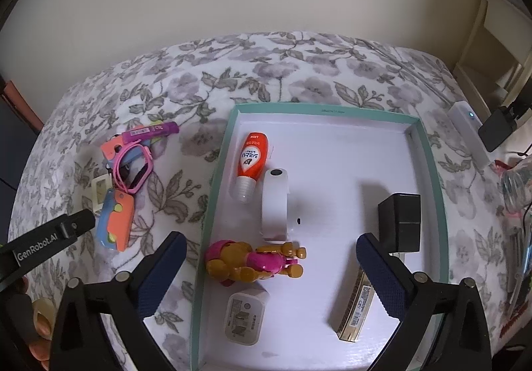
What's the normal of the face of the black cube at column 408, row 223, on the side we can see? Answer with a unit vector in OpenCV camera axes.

[-0.11, -0.28, -0.95]

